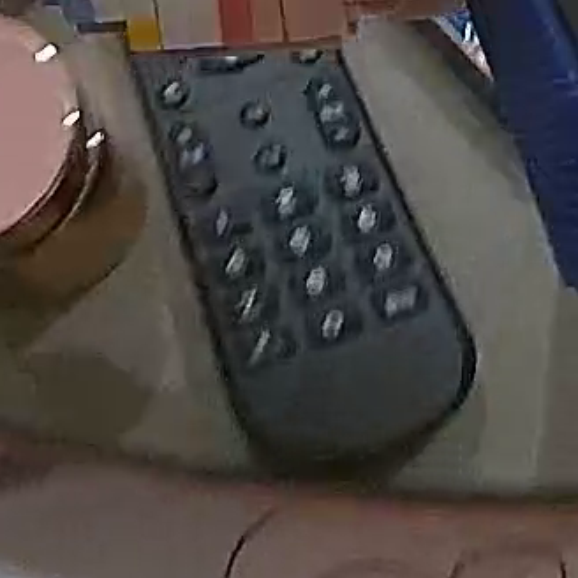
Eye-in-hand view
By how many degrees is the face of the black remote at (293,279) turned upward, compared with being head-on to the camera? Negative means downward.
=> 15
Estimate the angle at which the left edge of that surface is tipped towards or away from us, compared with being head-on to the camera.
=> 5° away
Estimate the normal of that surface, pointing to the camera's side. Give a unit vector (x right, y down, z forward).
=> (-0.09, -0.25, -0.96)
